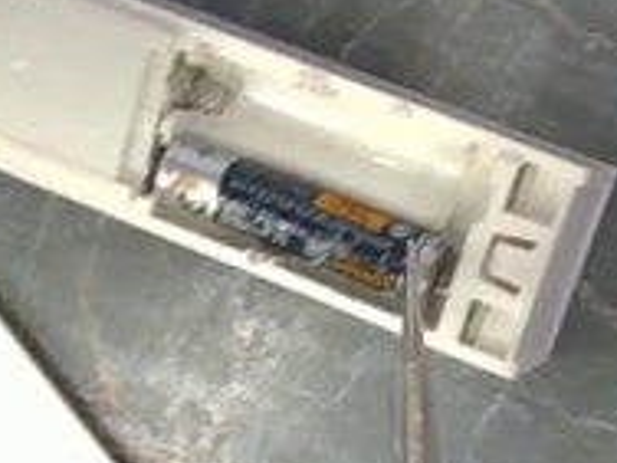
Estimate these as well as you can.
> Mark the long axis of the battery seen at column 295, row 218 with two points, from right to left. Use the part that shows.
column 428, row 271 and column 156, row 163
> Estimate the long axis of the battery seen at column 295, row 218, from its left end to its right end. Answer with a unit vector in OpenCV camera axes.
x=0.90, y=0.35, z=-0.28
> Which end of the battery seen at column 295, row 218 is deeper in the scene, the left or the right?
Left
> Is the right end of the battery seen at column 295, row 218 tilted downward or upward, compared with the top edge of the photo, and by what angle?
22 degrees down
